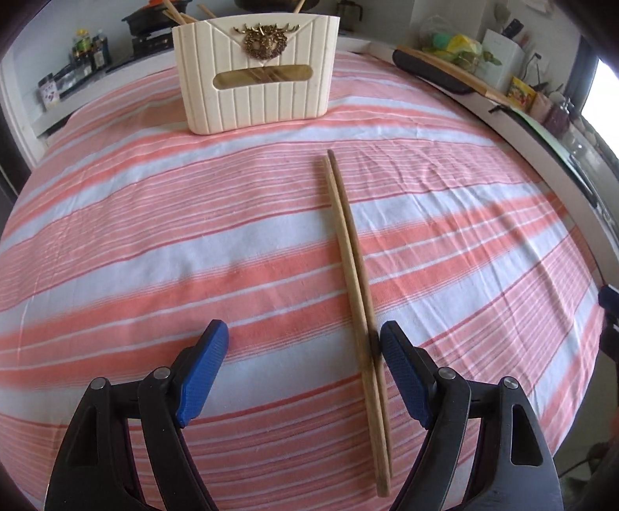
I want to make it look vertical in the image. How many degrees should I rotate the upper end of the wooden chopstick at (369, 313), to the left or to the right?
turn it 11 degrees to the right
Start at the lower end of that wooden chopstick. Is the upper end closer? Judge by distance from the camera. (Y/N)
N
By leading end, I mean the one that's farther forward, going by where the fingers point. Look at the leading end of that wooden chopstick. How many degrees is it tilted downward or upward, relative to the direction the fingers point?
44 degrees upward
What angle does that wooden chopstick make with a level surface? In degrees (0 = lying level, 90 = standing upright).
0 degrees
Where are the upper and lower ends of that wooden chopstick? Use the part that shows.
(329, 149) and (390, 476)
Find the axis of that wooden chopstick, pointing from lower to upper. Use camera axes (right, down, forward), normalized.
x=-0.10, y=-0.85, z=0.52
